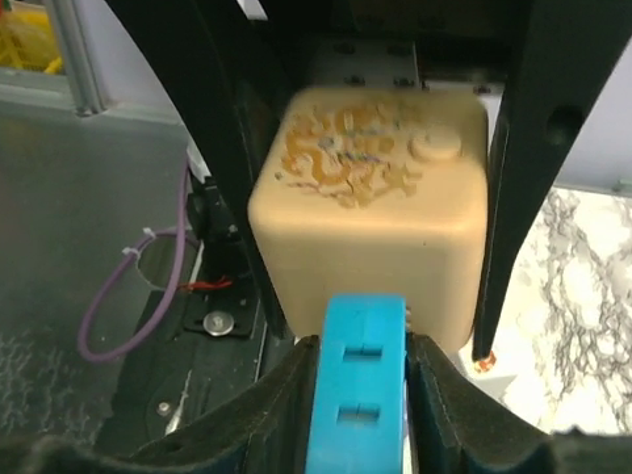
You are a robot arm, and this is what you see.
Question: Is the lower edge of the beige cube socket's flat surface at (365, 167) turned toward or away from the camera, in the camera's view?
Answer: Toward

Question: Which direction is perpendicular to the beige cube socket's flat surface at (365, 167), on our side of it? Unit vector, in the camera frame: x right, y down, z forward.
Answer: x=-0.17, y=-0.44, z=-0.88

